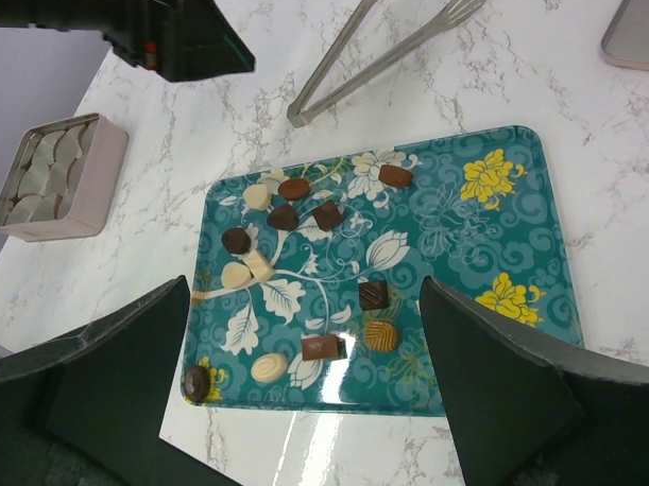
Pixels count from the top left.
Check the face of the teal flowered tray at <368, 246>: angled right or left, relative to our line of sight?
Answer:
Left.
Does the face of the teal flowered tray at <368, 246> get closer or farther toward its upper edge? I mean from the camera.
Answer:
Farther.
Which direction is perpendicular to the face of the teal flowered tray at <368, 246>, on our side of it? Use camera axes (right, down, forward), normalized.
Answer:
x=-0.35, y=-0.34, z=-0.87
